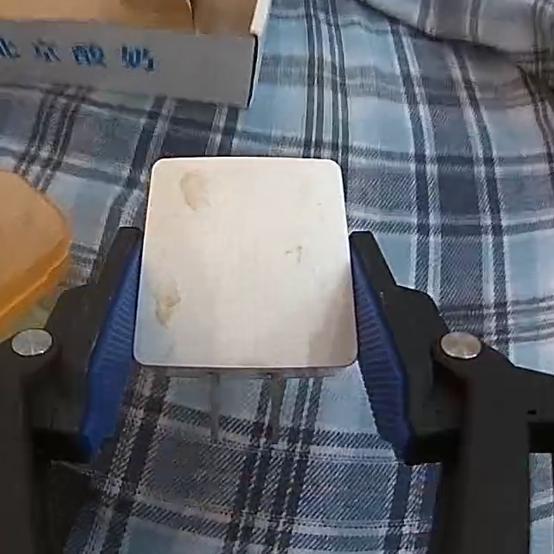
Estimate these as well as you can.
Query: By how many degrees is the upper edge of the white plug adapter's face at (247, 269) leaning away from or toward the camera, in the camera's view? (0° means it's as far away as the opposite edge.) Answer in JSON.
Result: {"direction": "away", "degrees": 17}
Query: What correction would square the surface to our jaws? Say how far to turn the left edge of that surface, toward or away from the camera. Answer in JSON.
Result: {"turn": "toward", "degrees": 1}
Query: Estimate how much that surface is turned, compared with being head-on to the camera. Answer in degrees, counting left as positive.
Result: 0
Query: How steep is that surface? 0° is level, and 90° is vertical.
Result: 7 degrees.
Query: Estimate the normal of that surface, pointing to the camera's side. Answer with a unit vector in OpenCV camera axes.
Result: x=0.05, y=-0.27, z=-0.96
